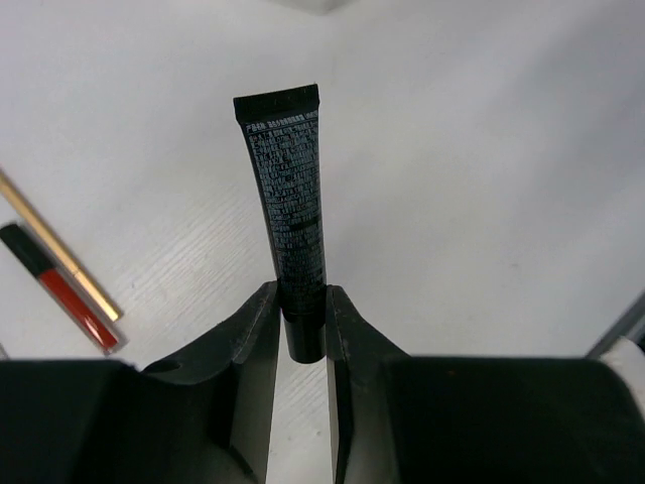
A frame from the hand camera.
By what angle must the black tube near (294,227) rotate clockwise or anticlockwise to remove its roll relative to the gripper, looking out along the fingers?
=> Turn it clockwise by 5 degrees
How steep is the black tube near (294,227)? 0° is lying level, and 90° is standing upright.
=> 29 degrees
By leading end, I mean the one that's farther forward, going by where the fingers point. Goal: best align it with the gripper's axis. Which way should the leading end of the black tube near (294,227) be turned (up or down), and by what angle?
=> Turn it down by 67 degrees
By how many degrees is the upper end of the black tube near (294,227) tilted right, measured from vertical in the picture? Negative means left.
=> -6
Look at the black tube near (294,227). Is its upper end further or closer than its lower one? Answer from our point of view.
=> Closer
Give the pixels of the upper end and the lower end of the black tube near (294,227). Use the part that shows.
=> (279,88) and (309,362)
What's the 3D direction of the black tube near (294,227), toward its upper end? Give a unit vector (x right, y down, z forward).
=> (-0.07, -0.89, -0.45)
